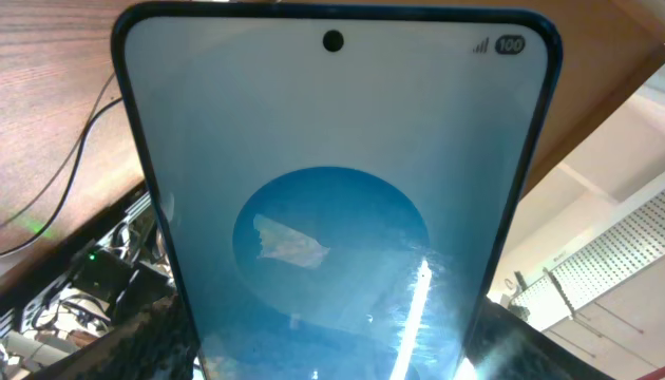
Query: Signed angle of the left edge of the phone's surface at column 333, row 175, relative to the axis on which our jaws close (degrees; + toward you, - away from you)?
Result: -1
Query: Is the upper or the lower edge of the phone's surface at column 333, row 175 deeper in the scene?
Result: Lower.
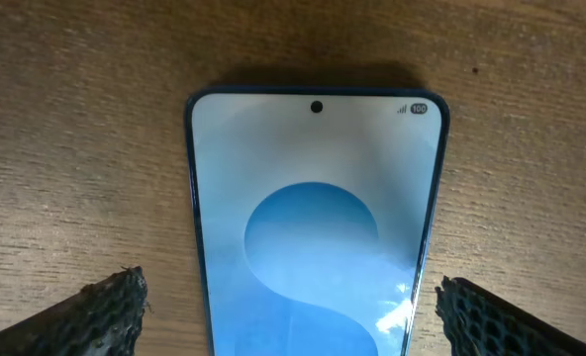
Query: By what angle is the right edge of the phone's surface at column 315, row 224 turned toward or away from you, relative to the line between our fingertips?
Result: 0 degrees.
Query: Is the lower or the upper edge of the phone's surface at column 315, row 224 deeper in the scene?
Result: Lower.
